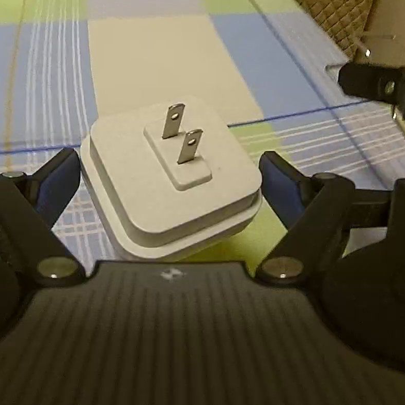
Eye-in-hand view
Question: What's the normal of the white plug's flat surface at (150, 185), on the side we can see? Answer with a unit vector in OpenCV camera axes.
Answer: x=0.14, y=-0.44, z=-0.89

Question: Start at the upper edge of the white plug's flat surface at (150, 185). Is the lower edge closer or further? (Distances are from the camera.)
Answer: Closer.

